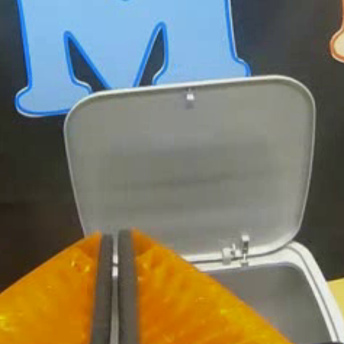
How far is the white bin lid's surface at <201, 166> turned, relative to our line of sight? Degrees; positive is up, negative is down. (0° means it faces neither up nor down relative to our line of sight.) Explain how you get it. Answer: Normal (right, down, forward): [0.08, 0.51, -0.85]
Result: -30
